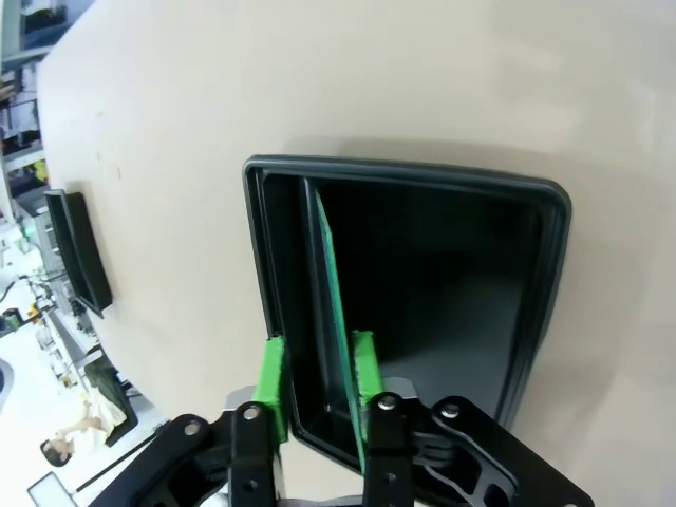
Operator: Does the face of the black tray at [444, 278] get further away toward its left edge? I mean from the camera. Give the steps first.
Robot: Normal (right, down, forward): x=-0.59, y=0.36, z=-0.72
Result: yes
